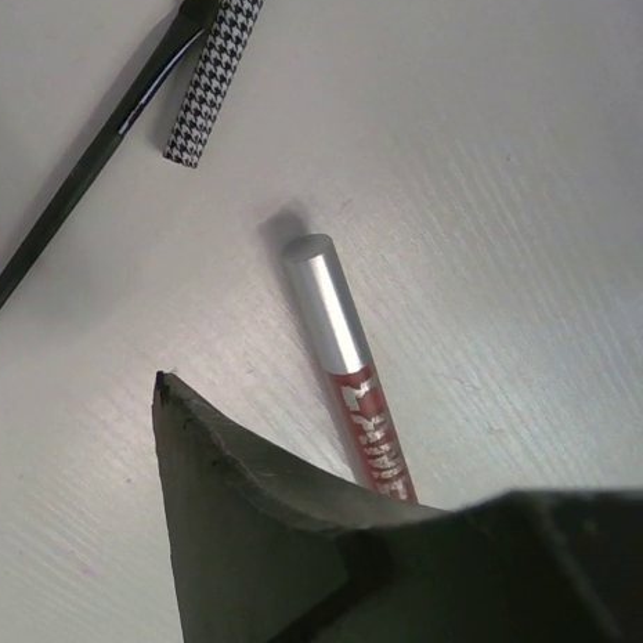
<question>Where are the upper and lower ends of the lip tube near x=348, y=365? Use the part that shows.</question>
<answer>x=303, y=236 and x=395, y=505</answer>
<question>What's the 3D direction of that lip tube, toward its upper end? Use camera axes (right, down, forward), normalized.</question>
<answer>[-0.26, -0.80, -0.55]</answer>
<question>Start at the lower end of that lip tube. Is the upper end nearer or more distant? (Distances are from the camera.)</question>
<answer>nearer</answer>
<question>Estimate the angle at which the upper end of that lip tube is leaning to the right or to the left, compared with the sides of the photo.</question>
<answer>left by 19°</answer>
